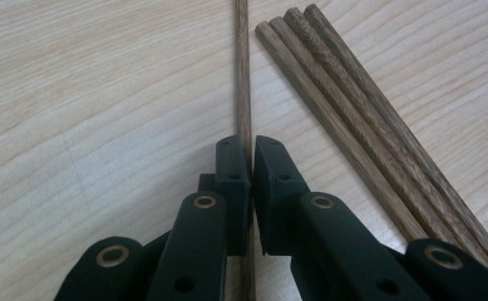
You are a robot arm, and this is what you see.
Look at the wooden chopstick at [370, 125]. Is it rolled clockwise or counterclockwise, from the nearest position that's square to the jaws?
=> Counterclockwise
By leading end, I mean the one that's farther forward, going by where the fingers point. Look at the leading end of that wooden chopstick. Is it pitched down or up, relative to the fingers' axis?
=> Up
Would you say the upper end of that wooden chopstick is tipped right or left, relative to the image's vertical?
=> Left
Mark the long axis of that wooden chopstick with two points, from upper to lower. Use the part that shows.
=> [290, 9] and [467, 266]
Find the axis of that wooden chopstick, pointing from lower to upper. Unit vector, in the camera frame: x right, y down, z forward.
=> [-0.45, -0.86, 0.22]
